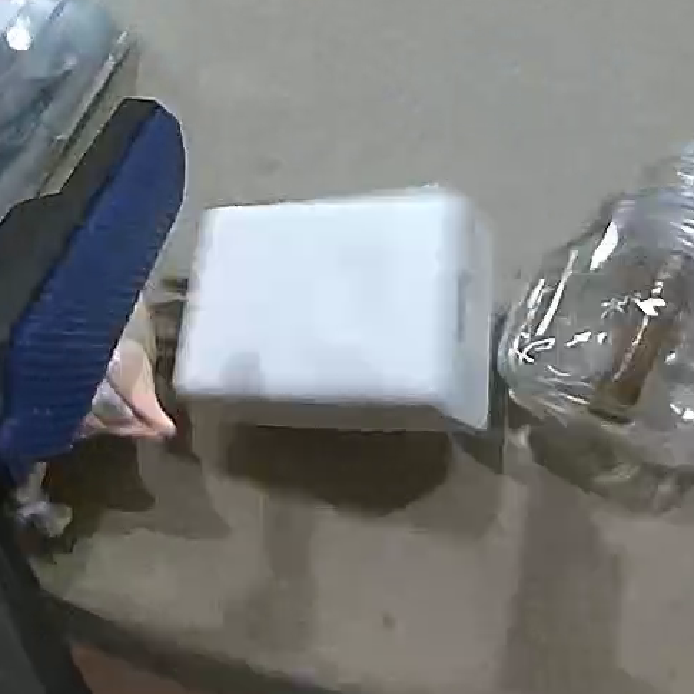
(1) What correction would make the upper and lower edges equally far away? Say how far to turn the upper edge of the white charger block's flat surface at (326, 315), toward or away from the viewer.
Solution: Turn it toward the viewer by 21 deg
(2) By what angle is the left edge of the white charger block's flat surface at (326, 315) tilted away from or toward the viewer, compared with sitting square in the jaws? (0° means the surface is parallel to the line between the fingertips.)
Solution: Away by 11 deg
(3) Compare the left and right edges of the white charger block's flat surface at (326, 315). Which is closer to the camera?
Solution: Right
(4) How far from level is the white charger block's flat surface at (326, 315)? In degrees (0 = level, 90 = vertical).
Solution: 11 deg
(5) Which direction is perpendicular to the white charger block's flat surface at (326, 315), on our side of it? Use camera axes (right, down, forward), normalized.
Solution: (-0.29, -0.31, -0.90)
